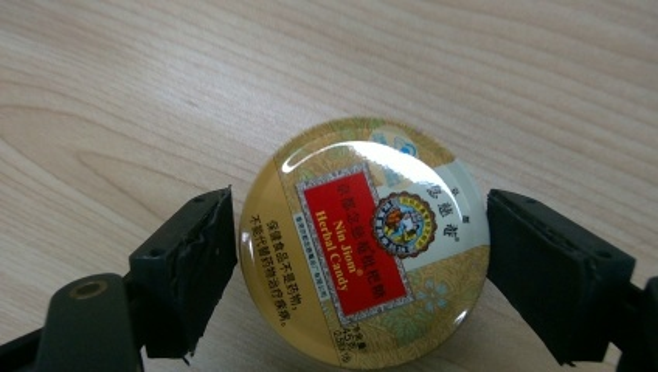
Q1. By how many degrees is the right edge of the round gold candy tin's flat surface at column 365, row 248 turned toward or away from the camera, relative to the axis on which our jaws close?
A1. 1° toward.

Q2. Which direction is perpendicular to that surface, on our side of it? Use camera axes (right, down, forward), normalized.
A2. [-0.01, -0.08, -1.00]

